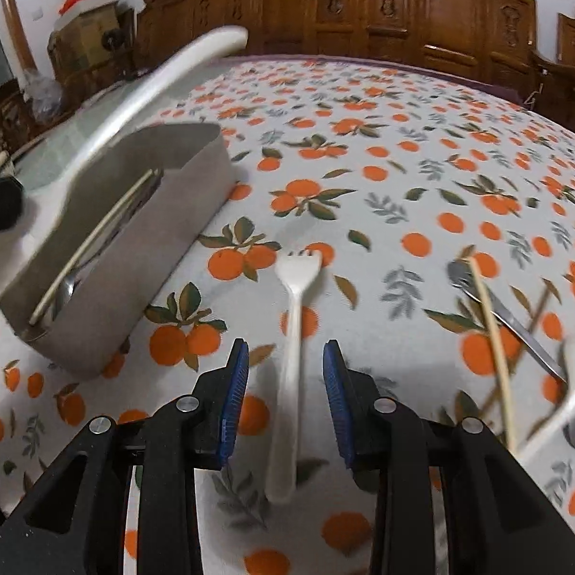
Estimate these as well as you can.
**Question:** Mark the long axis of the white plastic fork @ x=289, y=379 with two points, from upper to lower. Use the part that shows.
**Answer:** x=298, y=251 and x=279, y=505

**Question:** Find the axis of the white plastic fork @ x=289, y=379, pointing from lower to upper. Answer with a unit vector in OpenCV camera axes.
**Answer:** x=0.07, y=-0.85, z=0.52

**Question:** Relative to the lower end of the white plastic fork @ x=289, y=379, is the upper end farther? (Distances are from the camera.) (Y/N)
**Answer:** Y

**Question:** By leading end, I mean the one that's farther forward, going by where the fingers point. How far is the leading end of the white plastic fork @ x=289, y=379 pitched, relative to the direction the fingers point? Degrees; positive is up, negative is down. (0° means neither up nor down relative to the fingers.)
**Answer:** 41

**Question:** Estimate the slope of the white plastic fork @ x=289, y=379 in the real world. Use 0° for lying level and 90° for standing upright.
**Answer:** 2 degrees

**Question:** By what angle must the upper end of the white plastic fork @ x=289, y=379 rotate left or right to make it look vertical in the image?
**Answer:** Turn it 4 degrees left

